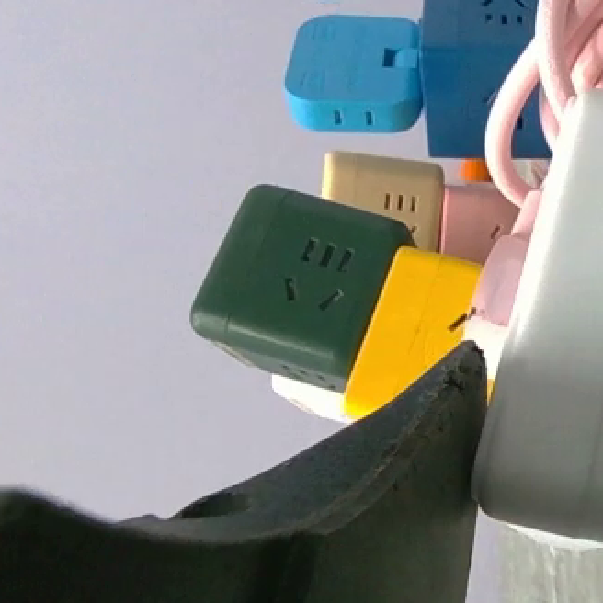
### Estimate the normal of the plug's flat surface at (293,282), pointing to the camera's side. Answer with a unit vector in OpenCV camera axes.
[-0.33, -0.31, -0.89]

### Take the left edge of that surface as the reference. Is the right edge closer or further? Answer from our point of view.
closer

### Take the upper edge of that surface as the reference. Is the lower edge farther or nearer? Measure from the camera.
nearer

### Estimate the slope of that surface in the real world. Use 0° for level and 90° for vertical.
71 degrees

